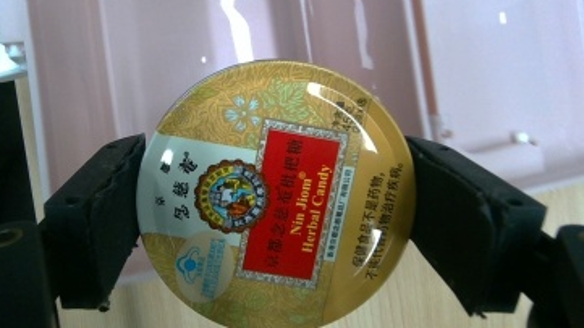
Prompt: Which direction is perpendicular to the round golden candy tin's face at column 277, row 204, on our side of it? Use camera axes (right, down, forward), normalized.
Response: [0.15, 0.18, -0.97]

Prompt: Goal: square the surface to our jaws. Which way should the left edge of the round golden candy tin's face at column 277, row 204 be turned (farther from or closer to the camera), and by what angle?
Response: 0°.

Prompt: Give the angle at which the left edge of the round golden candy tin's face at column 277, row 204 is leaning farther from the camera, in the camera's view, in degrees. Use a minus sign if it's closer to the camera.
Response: -6

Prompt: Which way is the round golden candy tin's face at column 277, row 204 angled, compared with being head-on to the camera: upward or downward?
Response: Down.

